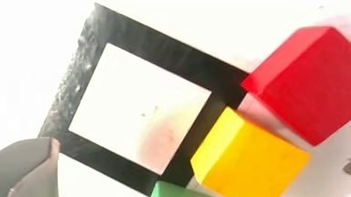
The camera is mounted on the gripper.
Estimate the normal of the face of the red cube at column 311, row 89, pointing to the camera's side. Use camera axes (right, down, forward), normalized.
x=0.08, y=0.15, z=-0.99
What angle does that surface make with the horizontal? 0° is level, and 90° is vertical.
1 deg
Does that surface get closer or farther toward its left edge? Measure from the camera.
closer
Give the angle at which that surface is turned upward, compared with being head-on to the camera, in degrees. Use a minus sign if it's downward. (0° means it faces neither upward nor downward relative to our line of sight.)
-9
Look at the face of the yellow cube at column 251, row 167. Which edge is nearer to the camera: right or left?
left
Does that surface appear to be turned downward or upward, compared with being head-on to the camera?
down
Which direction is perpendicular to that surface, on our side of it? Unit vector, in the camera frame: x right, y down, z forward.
x=0.09, y=0.16, z=-0.98
